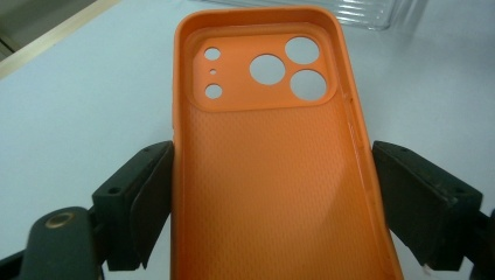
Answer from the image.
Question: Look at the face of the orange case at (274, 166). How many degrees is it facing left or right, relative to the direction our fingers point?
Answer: 1° right

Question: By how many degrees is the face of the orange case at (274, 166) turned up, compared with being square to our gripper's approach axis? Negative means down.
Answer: 35

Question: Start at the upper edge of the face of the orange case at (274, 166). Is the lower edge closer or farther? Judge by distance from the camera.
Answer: closer

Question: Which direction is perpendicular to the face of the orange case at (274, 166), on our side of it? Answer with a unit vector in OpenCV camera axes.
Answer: x=0.01, y=-0.31, z=-0.95

